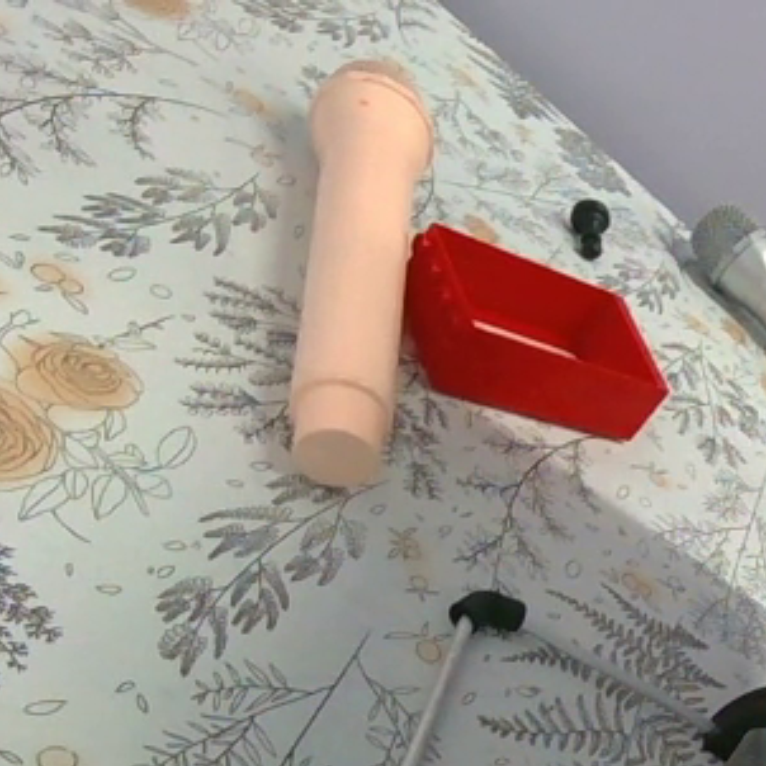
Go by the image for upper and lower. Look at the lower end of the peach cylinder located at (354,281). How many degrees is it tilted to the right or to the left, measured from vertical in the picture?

6° left

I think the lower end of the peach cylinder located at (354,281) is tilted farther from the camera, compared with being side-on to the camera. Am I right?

no

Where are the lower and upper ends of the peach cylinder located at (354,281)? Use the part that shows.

(335,486) and (376,60)

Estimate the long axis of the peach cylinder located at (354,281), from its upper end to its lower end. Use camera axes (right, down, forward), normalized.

(-0.06, 0.64, -0.77)

